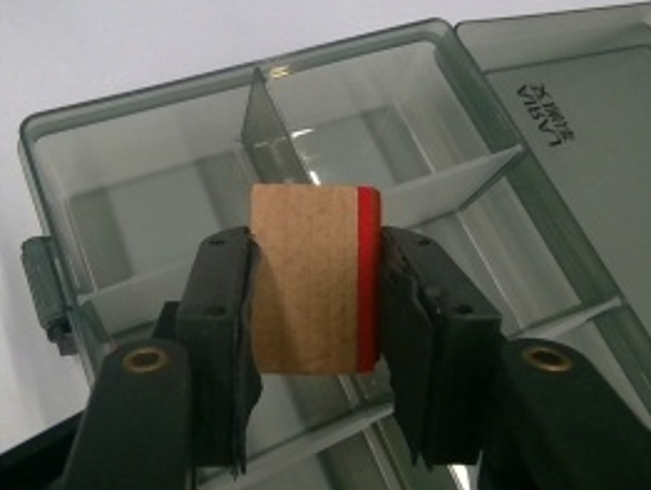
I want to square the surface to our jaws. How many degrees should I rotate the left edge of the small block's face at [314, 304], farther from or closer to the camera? 0°
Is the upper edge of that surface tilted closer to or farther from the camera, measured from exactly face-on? closer
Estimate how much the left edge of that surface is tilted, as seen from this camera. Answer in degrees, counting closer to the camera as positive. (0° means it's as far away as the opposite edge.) 5
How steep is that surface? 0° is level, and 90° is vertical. 27°
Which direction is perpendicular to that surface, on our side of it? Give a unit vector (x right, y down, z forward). (0.11, 0.08, -0.99)
